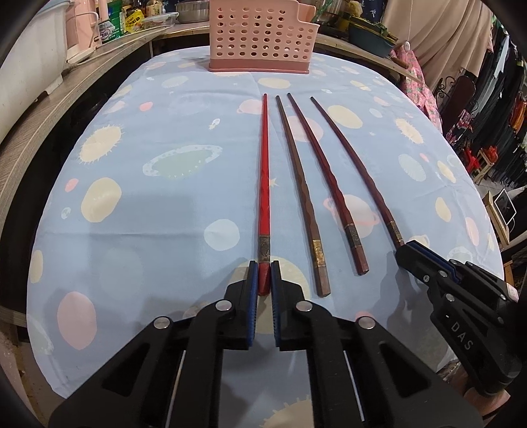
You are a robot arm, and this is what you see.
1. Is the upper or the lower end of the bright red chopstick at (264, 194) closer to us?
lower
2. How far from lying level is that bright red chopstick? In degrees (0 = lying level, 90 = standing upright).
0 deg
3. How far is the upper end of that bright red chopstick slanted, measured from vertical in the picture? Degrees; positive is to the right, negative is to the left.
0
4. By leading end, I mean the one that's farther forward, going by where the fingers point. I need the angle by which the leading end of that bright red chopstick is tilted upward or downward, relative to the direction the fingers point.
up by 45 deg
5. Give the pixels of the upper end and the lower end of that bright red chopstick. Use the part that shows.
(264, 93) and (264, 295)
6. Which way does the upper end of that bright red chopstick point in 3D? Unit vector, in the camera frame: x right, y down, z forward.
x=0.00, y=-0.87, z=0.49
